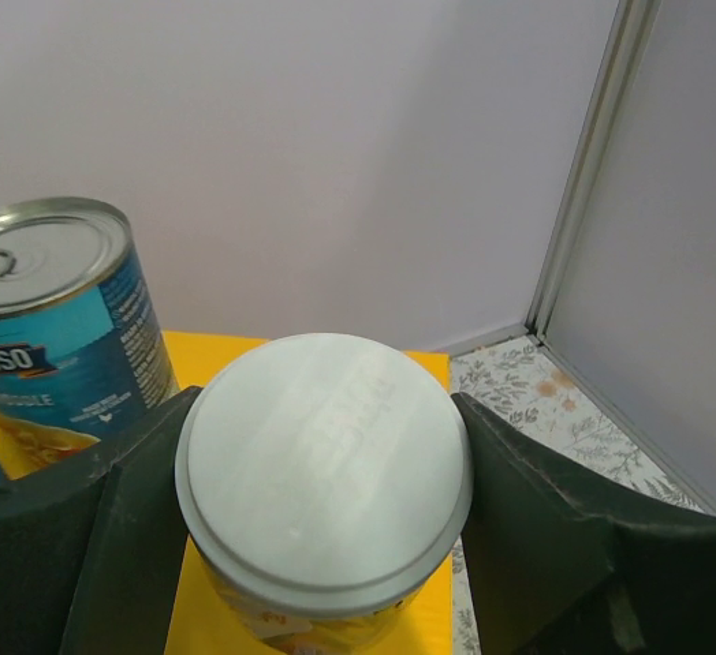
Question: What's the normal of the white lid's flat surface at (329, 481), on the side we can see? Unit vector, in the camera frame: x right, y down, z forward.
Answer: (0.08, -0.66, -0.74)

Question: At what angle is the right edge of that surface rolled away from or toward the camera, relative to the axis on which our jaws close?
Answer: away from the camera by 2 degrees

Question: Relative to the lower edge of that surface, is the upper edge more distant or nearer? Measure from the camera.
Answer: more distant

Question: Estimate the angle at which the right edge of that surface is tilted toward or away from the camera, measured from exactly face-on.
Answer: away from the camera by 3 degrees

